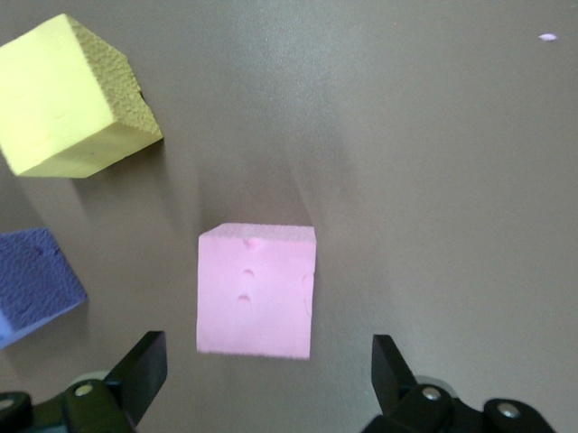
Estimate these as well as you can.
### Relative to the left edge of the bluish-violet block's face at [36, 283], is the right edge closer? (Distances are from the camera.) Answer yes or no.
No.

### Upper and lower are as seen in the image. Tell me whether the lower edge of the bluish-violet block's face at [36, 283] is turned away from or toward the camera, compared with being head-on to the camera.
Toward the camera.

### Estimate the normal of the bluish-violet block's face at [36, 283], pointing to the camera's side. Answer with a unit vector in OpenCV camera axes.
[0.89, -0.45, -0.11]

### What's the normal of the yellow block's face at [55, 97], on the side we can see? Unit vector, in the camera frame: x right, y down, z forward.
[-0.04, 0.10, -0.99]

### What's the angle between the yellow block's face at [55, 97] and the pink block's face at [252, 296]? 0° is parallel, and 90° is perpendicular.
2 degrees.

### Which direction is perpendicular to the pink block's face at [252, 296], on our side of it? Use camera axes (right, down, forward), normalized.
[-0.05, 0.07, -1.00]

